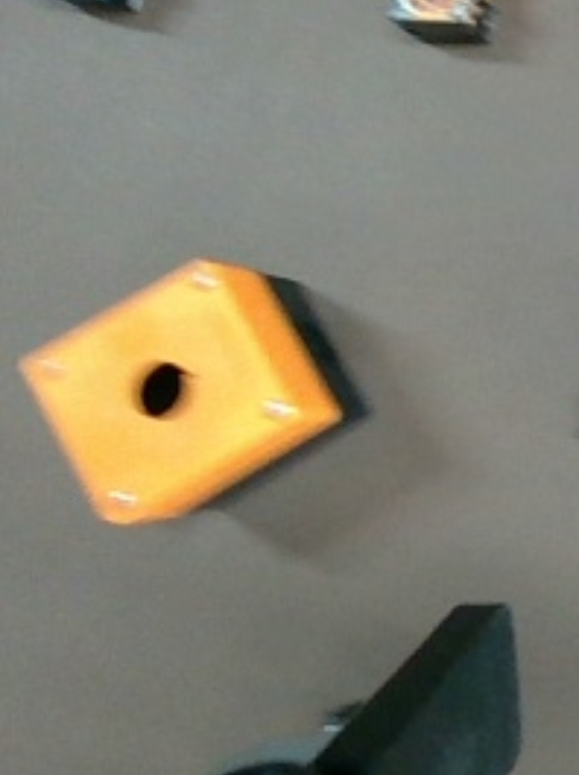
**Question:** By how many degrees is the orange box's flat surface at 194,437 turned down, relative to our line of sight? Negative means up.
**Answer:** 0

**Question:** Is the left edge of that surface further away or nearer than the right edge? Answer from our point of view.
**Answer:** Further away

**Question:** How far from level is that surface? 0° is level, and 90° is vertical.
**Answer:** 0 degrees

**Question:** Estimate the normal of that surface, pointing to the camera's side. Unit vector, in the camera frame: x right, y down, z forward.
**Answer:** (-0.47, -0.04, -0.88)

